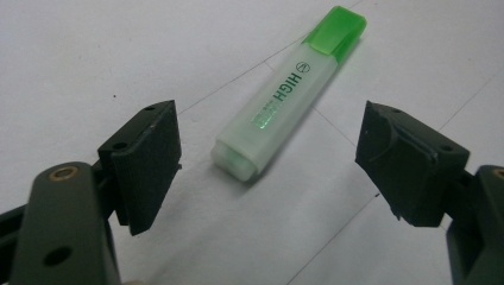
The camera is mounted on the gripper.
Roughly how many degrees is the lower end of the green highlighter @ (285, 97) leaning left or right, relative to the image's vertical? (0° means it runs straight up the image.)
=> Left by 38 deg.
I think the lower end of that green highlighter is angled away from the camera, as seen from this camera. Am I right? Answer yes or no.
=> No.
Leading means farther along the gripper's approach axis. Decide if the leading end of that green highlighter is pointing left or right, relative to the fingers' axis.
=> Right.
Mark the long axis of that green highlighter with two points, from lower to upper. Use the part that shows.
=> (226, 172) and (353, 9)
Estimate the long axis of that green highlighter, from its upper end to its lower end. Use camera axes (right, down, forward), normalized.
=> [-0.57, 0.73, -0.37]
